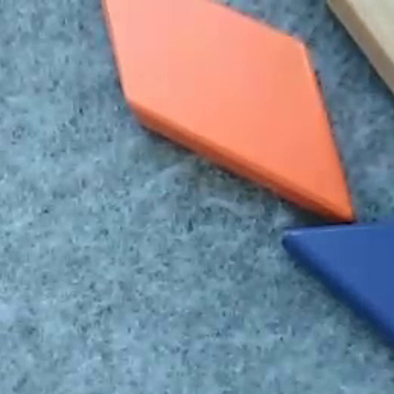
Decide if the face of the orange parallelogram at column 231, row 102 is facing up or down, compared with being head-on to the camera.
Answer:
up
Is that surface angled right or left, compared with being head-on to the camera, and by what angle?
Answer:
left by 6°
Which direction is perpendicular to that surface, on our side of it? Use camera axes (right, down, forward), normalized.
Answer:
x=-0.14, y=-0.29, z=-0.95
